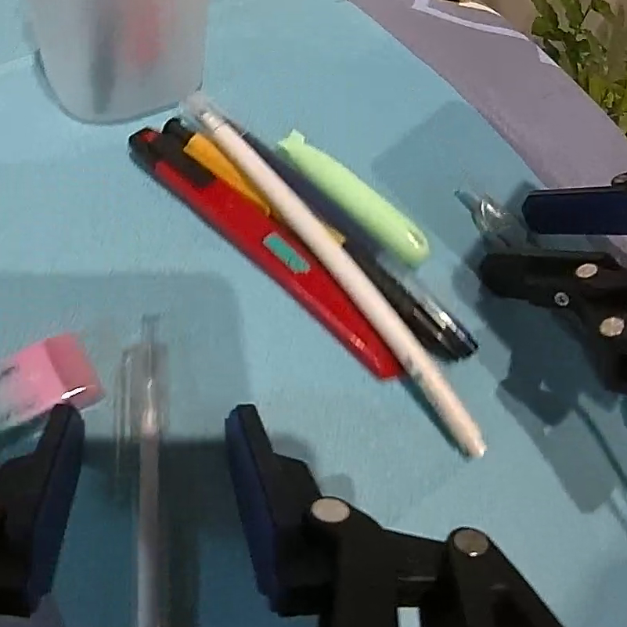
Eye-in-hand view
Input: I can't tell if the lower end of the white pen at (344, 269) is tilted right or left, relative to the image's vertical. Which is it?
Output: Right
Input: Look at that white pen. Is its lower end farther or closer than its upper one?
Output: Closer
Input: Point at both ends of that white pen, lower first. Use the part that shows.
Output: (480, 456) and (186, 98)
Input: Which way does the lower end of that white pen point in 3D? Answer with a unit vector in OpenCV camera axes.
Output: x=0.61, y=0.77, z=-0.17
